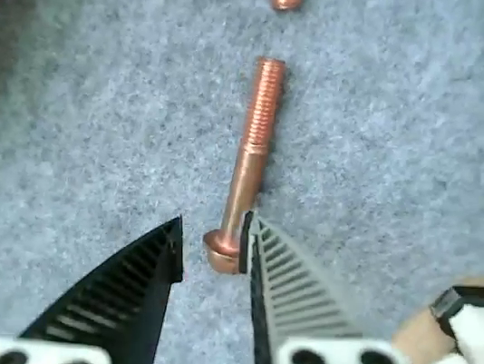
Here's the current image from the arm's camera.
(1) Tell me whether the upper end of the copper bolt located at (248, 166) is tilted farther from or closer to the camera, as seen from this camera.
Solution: closer
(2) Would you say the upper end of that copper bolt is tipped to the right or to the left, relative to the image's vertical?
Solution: right
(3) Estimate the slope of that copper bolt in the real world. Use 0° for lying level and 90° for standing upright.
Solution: 1 degree
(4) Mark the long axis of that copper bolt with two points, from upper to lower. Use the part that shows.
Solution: (279, 60) and (217, 271)
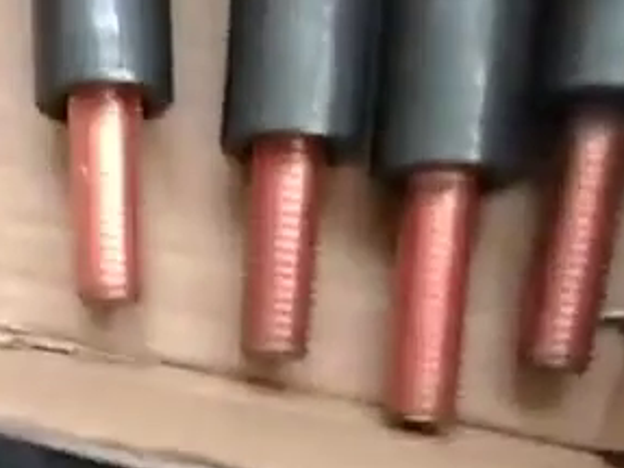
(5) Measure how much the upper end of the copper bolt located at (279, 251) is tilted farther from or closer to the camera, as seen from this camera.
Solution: farther by 5 degrees
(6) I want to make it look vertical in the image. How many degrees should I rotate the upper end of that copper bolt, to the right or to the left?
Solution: turn it left by 3 degrees
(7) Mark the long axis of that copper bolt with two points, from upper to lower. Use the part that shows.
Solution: (285, 135) and (273, 363)
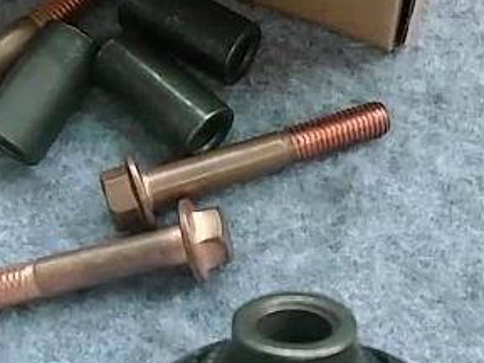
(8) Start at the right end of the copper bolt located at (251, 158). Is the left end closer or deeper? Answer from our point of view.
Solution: closer
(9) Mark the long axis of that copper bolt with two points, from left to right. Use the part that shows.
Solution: (107, 205) and (388, 114)
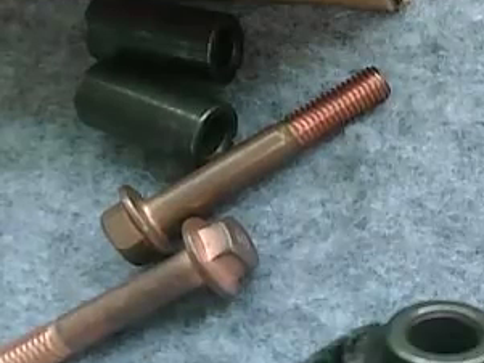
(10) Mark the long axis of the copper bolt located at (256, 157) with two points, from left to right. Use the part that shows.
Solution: (112, 243) and (385, 80)
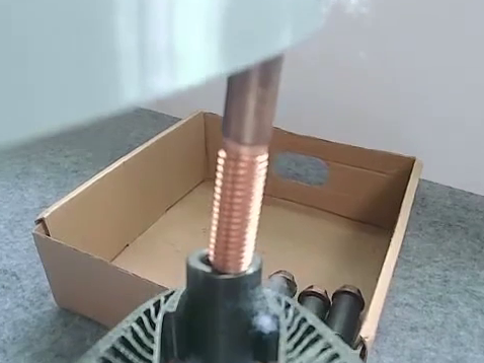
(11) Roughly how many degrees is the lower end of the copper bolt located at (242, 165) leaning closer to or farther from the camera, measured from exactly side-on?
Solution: farther by 26 degrees
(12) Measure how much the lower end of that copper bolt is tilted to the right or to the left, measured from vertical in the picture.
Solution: left by 7 degrees
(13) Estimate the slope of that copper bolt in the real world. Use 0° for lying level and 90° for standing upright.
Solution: 84 degrees
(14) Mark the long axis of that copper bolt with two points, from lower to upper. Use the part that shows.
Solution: (230, 273) and (255, 53)
